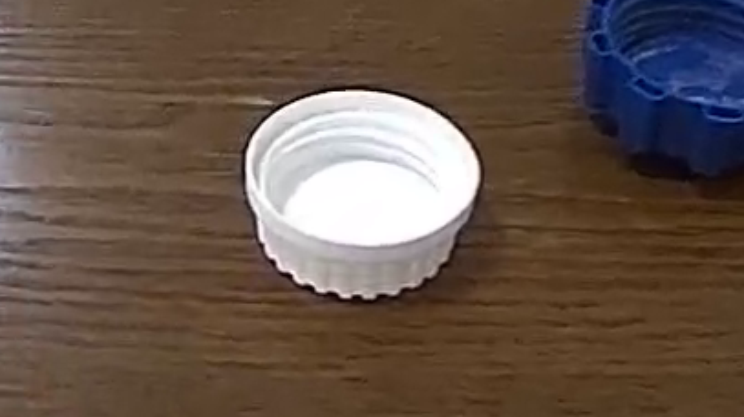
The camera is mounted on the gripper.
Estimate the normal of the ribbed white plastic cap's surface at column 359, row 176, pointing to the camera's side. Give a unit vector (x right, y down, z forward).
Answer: x=0.04, y=-0.54, z=-0.84
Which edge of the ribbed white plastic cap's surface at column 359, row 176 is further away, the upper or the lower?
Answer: Upper.
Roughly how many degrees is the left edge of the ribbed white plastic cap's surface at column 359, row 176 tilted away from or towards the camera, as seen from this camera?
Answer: Towards by 2°.
